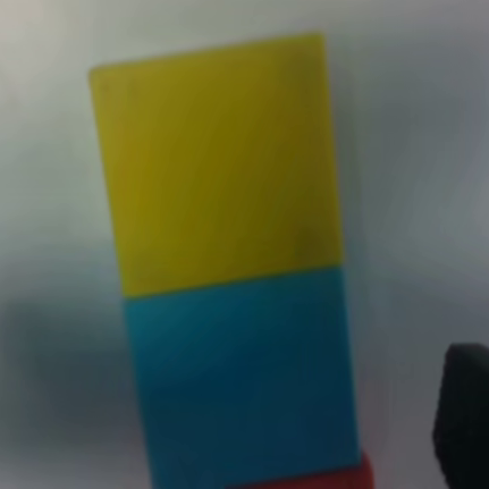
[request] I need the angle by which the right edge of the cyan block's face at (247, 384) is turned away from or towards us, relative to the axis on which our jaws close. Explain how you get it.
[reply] Normal (right, down, forward): (0.19, 0.22, -0.96)
Line between the fingertips: (0.99, -0.01, 0.14)
Result: 3° away
